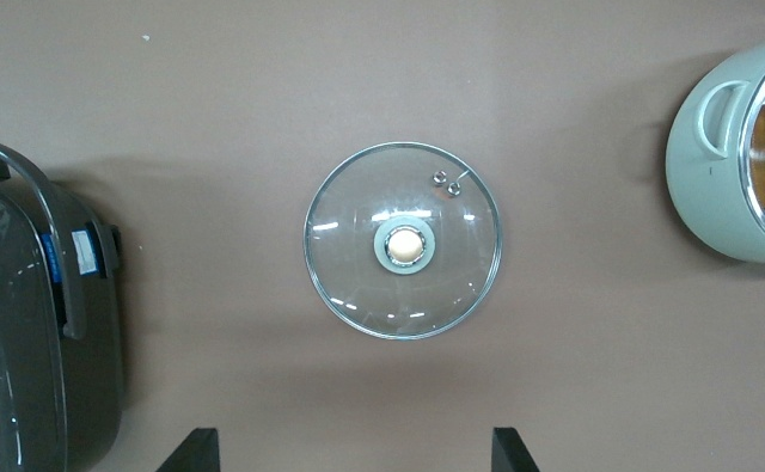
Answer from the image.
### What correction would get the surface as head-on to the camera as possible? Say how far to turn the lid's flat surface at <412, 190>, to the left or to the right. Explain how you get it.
Normal (right, down, forward): (0.00, 0.06, -1.00)
Result: turn it to the left by 4 degrees

